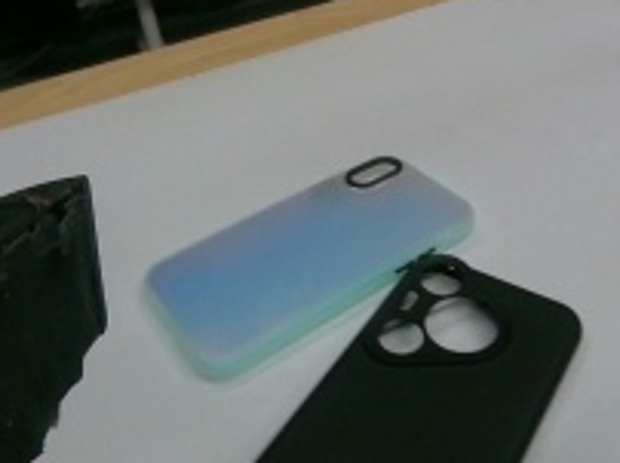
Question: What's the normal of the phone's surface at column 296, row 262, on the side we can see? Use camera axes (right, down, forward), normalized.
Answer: (-0.11, -0.72, -0.69)

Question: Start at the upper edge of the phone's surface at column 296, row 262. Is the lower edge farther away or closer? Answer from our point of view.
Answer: closer

